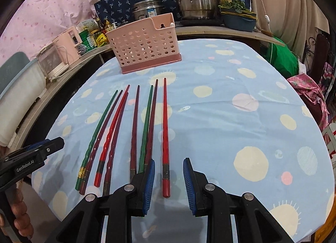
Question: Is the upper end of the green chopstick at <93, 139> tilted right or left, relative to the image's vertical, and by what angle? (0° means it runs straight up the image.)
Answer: 22 deg right

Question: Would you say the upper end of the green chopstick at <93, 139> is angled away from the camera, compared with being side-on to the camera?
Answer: yep

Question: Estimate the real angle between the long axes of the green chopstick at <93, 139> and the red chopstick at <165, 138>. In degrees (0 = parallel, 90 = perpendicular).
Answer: 6 deg

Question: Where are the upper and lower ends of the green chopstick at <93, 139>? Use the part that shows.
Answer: <117, 90> and <76, 190>

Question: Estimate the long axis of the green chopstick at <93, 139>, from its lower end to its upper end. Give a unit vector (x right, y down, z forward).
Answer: (0.08, -0.75, 0.65)

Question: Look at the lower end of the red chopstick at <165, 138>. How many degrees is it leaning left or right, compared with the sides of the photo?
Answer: 1 deg right

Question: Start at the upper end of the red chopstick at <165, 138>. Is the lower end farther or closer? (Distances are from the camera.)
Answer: closer

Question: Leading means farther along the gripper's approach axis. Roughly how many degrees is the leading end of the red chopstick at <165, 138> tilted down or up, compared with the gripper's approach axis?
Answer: 37 deg up

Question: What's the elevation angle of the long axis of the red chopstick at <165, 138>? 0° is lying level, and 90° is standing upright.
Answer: 0 deg

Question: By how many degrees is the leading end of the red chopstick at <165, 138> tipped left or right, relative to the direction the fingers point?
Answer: 2 deg left

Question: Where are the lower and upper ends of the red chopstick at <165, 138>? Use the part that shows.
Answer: <166, 198> and <165, 77>

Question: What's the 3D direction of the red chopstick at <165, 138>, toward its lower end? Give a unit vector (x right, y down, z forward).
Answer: (0.02, 0.74, -0.68)

